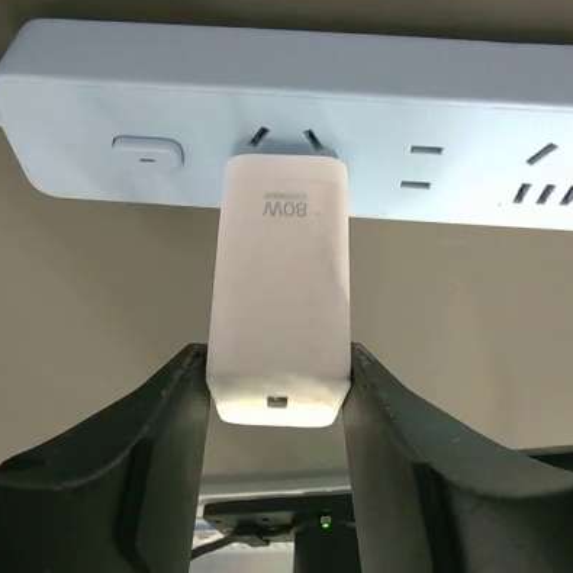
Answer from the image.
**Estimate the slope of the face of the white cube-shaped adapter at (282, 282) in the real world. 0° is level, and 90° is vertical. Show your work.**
Normal (right, down, forward): [0.01, -0.20, -0.98]
Up: [-0.06, 0.77, -0.63]
Result: 63°

